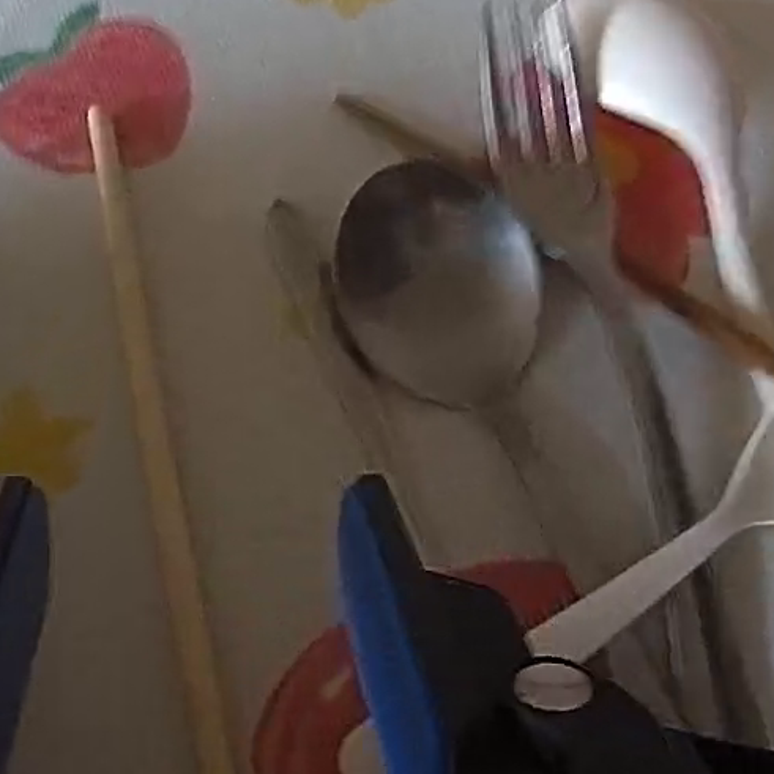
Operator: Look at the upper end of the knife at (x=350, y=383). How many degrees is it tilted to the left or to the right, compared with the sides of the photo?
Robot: Left by 25 degrees
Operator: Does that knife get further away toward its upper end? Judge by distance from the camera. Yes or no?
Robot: Yes
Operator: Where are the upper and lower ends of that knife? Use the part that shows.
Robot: (x=267, y=204) and (x=430, y=562)
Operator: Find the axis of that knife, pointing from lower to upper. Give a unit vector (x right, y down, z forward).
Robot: [-0.41, -0.87, 0.28]
